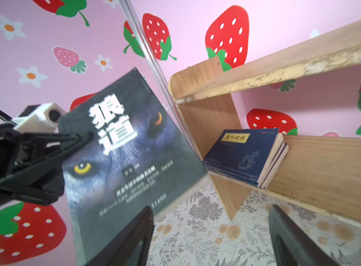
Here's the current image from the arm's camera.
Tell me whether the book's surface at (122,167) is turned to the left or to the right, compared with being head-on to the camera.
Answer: Left.
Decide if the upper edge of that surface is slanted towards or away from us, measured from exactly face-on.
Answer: Away.
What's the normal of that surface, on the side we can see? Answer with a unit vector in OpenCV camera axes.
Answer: x=-0.29, y=-0.44, z=-0.85
